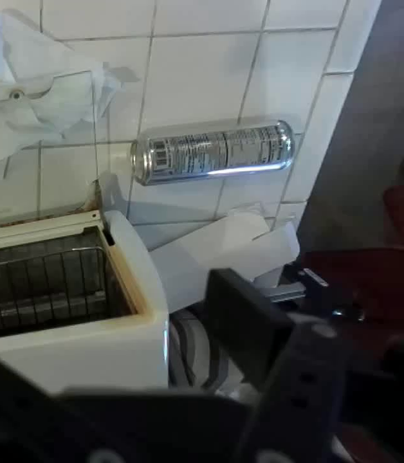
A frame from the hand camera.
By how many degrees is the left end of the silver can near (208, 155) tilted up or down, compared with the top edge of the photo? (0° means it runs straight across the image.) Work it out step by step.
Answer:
Ends: left (131, 164); right (295, 146)
Result: down by 6 degrees
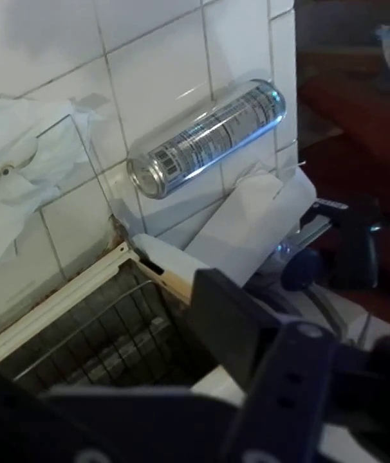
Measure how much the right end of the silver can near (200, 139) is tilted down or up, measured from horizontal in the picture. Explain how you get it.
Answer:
Ends: right (279, 91); left (132, 181)
Result: up by 31 degrees
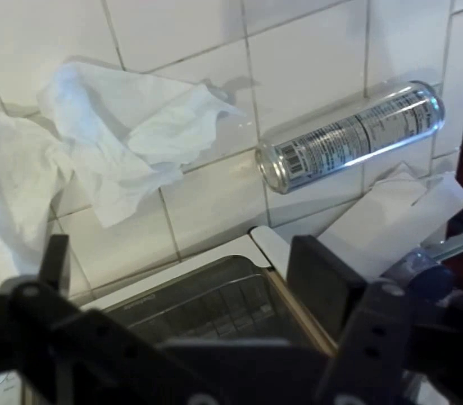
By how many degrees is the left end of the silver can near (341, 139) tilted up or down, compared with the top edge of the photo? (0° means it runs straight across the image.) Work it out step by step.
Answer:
Ends: left (261, 172); right (440, 99)
Result: down by 22 degrees
